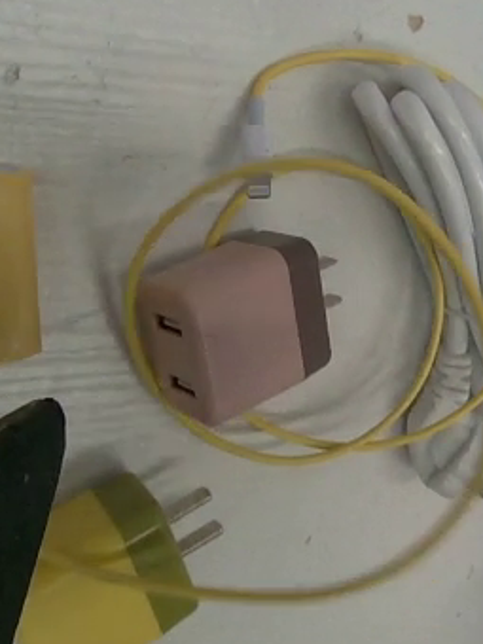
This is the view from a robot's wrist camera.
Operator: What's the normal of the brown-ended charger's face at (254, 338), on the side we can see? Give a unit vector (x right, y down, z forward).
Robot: (0.53, 0.23, -0.81)
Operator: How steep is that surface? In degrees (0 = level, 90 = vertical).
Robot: 3°
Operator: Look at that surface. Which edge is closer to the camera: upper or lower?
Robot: The upper edge
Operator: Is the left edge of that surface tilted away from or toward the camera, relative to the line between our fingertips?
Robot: Toward
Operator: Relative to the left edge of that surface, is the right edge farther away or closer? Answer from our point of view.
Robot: Farther away
